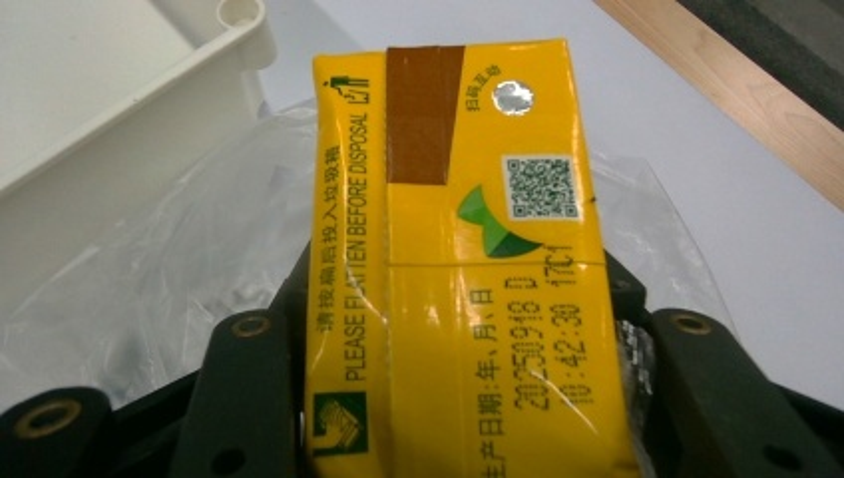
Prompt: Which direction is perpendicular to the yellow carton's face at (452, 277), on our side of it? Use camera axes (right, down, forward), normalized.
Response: (-0.06, -0.28, -0.96)

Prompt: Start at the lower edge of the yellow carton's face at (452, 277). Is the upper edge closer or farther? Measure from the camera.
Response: Farther

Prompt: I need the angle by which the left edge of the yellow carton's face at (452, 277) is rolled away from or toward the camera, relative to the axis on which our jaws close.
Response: 4° away

